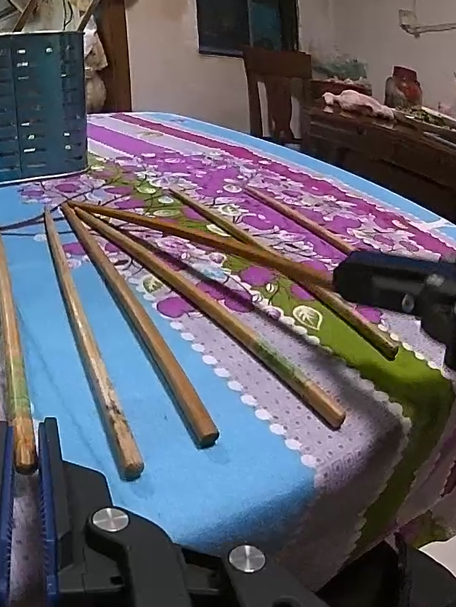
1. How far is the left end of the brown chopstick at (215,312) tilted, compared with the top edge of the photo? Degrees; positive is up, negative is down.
39
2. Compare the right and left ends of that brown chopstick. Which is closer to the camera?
right
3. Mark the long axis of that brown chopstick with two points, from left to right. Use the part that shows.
(78,210) and (342,422)
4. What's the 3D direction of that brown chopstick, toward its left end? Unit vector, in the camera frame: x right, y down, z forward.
[-0.65, -0.48, 0.59]
